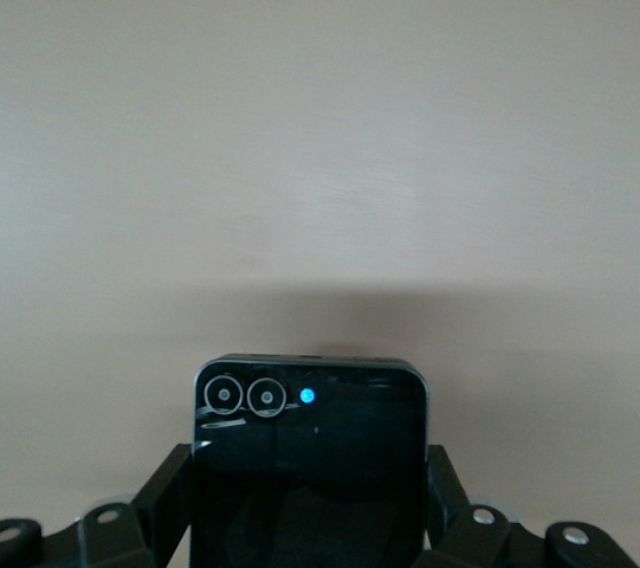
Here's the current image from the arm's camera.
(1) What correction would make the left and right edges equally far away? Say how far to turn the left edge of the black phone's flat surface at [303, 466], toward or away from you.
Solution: turn it 8° toward me
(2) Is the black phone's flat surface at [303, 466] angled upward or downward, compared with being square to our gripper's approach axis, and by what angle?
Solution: 6° upward
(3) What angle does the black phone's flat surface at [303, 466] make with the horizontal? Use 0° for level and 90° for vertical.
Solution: 7°
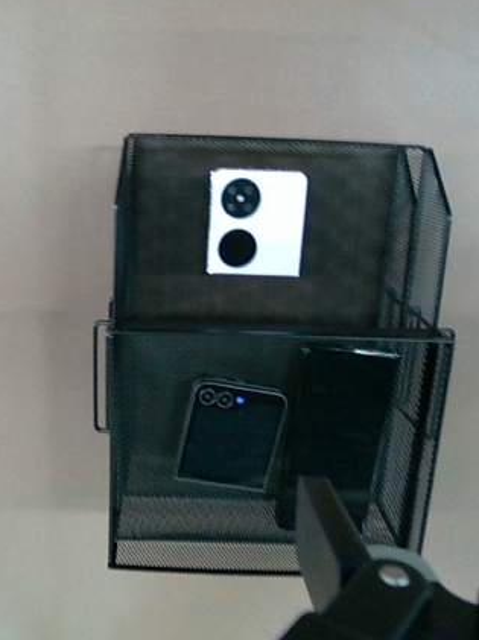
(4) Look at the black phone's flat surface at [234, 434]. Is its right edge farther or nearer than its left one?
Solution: farther
